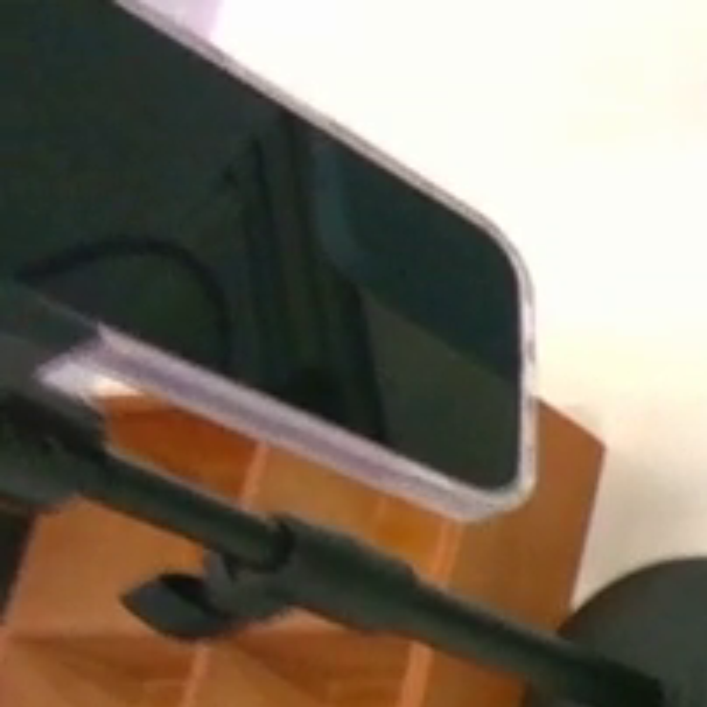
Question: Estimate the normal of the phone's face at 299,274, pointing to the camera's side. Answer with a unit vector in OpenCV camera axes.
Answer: x=0.61, y=-0.36, z=-0.71

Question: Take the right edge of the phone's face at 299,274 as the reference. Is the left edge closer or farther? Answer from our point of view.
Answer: Closer.

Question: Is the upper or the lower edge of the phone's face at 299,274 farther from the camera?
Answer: Upper.

